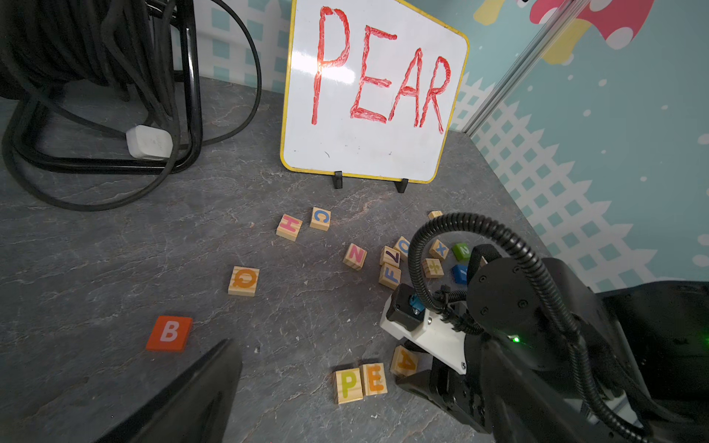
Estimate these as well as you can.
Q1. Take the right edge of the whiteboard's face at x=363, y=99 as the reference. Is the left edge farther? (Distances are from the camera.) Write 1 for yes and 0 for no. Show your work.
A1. Normal (right, down, forward): [0.45, 0.38, -0.81]
Result: 0

